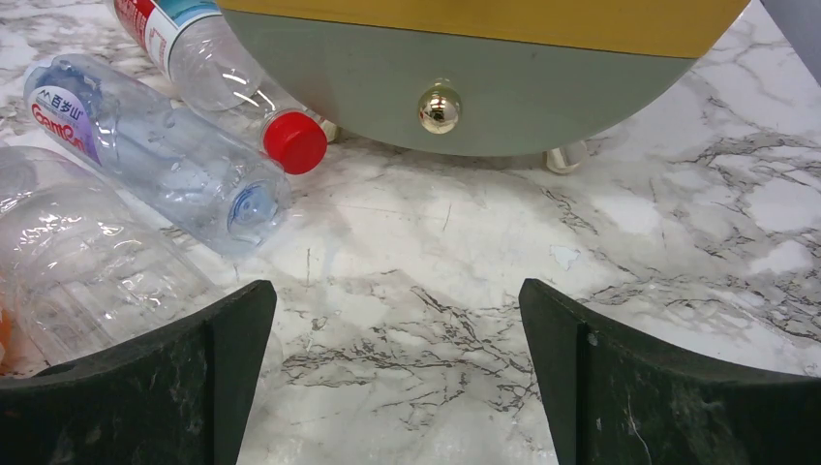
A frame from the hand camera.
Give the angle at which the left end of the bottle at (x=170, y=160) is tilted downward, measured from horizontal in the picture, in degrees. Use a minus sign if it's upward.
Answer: -34
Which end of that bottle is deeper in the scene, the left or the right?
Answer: Left
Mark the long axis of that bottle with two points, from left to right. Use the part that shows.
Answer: (x=30, y=67) and (x=274, y=230)
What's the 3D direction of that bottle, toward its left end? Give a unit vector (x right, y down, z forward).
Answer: x=-0.84, y=-0.53, z=0.15
